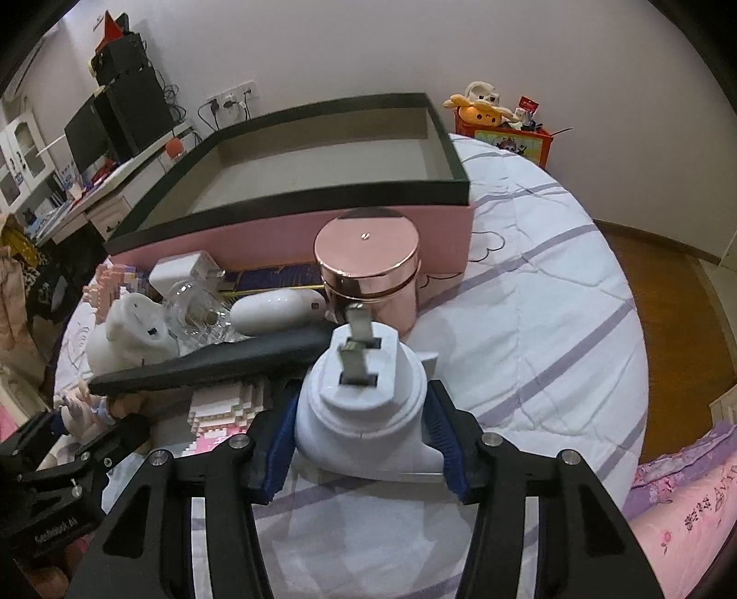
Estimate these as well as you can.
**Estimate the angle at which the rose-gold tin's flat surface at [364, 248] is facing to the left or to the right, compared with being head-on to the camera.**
9° left.

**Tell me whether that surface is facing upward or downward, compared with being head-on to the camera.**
Up.

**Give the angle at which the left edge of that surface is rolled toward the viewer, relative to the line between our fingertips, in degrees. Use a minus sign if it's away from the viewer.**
-7

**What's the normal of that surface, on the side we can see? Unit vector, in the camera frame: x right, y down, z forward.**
(-0.10, -0.57, -0.82)

